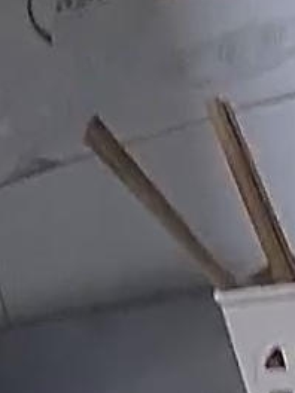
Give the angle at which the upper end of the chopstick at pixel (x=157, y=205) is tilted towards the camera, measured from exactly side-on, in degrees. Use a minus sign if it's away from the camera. 4
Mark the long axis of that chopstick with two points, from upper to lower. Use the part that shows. (x=85, y=123) and (x=229, y=287)
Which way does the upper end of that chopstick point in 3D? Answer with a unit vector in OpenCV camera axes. x=-0.66, y=-0.75, z=-0.06
